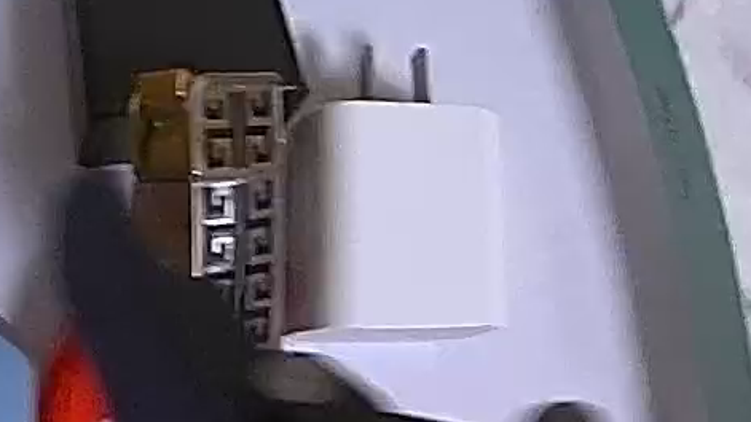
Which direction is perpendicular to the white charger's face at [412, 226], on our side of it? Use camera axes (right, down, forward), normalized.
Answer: (0.37, -0.19, -0.91)
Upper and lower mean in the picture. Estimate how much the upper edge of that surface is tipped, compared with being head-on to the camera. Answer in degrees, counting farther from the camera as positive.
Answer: 11
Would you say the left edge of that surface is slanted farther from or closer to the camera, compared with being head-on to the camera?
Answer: closer
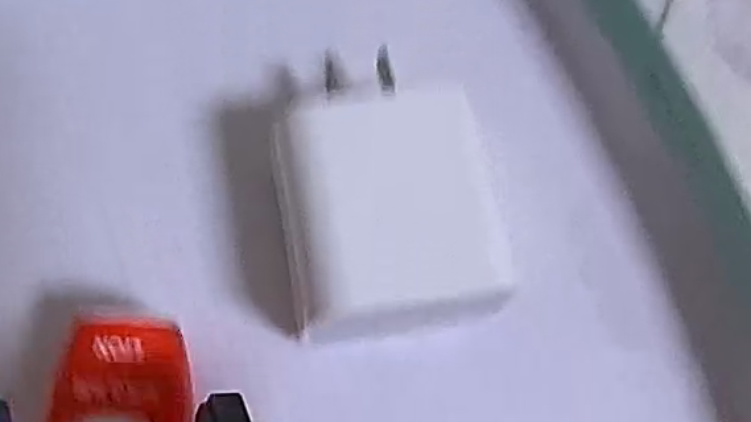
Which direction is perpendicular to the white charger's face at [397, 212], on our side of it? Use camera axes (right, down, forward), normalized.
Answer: (0.18, -0.35, -0.92)
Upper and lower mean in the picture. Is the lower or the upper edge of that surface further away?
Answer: upper
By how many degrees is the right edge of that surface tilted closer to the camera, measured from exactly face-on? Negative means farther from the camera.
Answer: -13
